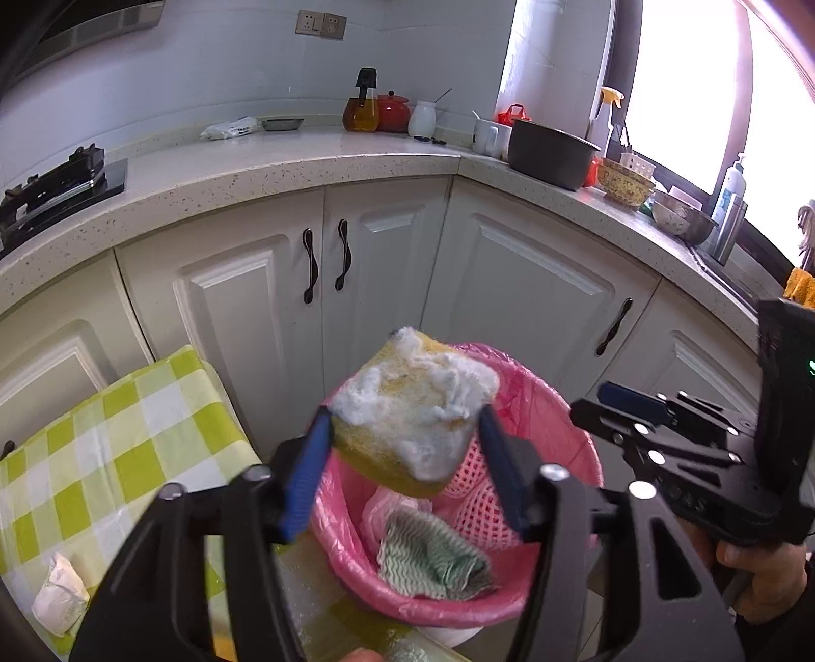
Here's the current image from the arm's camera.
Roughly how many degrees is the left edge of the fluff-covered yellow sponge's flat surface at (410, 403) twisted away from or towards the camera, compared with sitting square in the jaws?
0°

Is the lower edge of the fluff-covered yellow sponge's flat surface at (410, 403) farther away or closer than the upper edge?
Closer

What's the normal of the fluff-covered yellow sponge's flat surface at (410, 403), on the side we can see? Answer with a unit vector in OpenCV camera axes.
[0.03, -0.62, -0.79]

